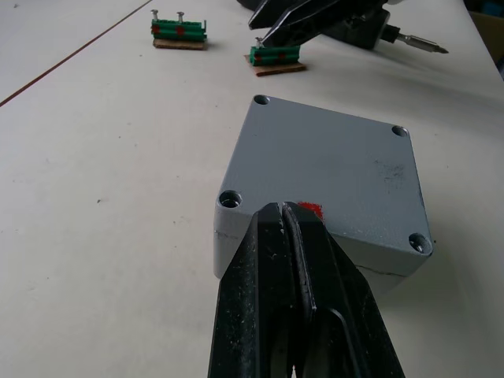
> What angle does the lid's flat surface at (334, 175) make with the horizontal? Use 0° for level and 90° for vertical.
2°
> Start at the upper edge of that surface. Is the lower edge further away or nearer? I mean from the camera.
Nearer
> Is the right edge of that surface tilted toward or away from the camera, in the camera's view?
Away
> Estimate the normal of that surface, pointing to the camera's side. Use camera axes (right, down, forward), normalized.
[0.11, -0.65, -0.75]
